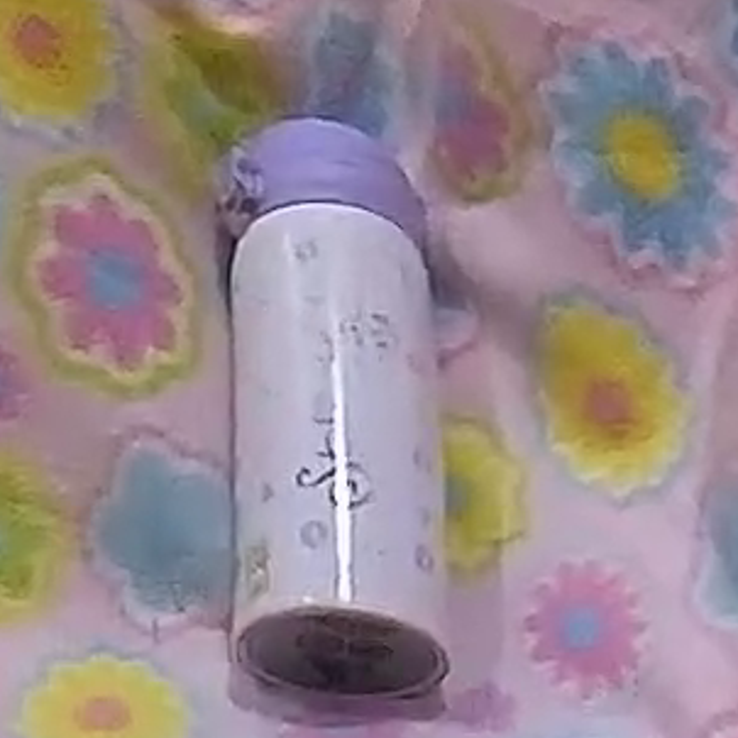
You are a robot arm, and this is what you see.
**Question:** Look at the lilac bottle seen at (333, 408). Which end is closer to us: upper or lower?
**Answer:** the lower end

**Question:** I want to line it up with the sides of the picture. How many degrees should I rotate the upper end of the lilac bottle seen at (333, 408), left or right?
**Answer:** turn it 3° right

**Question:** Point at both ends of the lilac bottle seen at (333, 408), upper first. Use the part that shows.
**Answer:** (308, 121) and (343, 698)

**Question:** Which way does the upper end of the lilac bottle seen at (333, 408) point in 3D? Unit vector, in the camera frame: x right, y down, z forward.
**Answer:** [-0.02, -0.82, 0.57]

